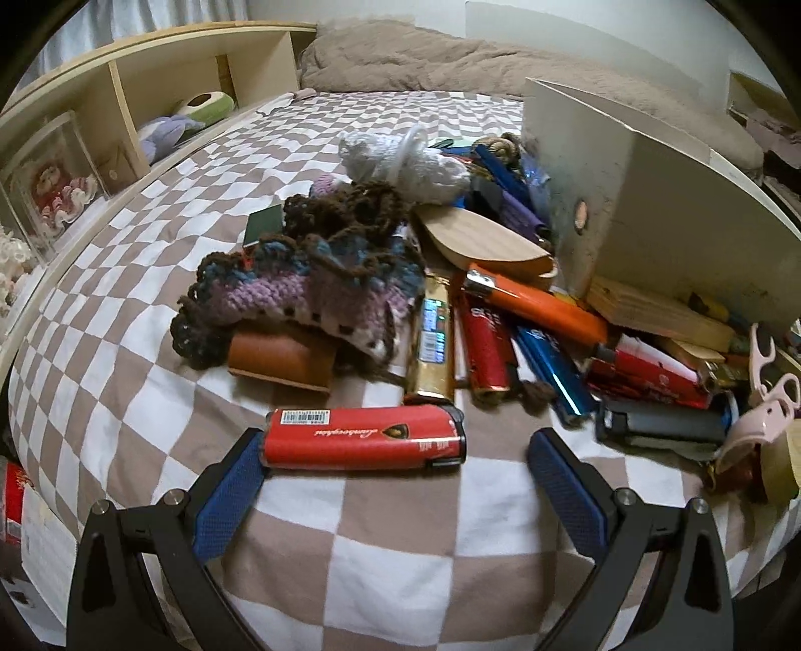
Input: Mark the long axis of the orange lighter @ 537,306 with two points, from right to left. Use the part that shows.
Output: 608,340 and 464,277
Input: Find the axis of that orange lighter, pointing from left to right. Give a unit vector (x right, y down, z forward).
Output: x=0.91, y=0.36, z=-0.20
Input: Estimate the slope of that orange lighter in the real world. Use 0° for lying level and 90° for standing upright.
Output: 4 deg.
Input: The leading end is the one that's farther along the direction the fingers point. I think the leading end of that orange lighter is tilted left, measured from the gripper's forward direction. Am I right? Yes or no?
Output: Yes.
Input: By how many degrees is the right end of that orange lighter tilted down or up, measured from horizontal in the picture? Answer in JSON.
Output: {"direction": "down", "degrees": 24}
